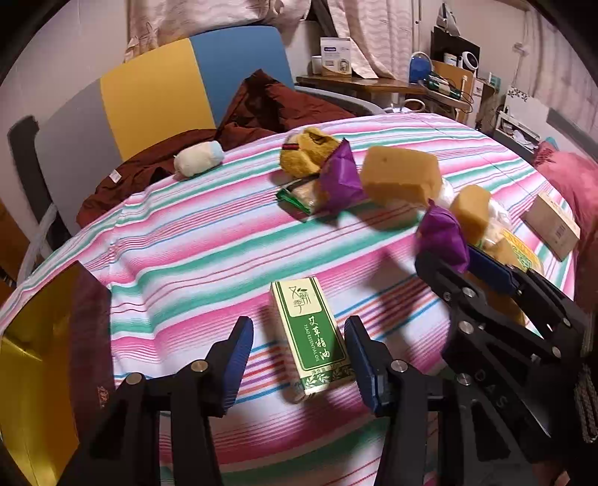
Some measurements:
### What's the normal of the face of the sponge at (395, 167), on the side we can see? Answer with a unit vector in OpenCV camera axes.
(-0.62, -0.38, -0.69)

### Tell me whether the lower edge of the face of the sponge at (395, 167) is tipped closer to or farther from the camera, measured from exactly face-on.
closer

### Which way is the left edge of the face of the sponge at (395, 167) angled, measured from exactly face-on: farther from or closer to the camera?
farther

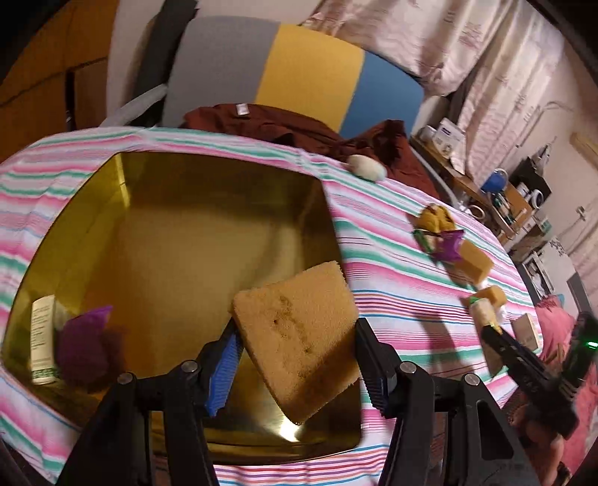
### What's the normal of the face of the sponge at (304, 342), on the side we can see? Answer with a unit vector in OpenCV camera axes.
(0.22, -0.43, -0.88)

